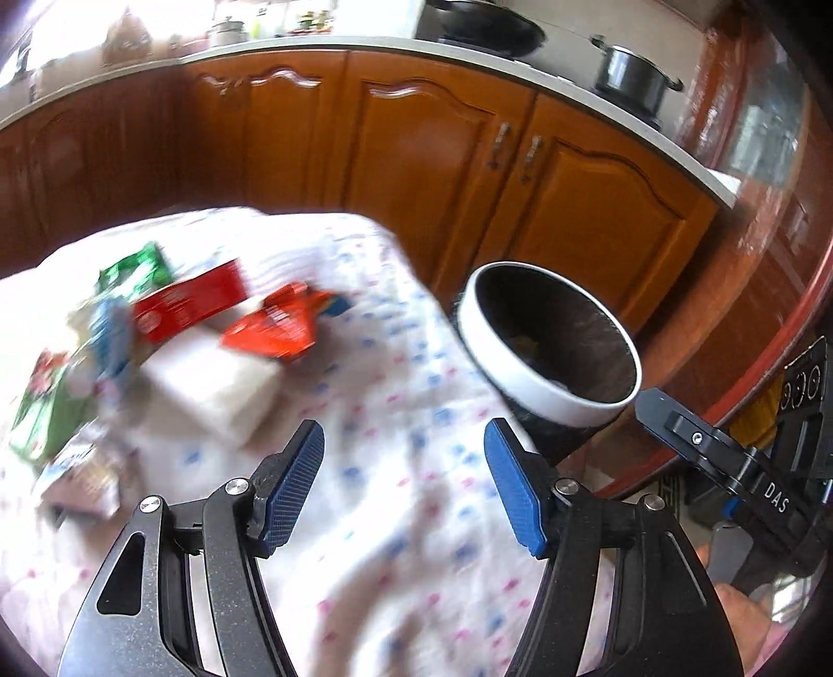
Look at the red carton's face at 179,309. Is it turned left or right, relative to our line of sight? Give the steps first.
Normal (right, down, forward): (0.79, -0.08, -0.61)
Result: right
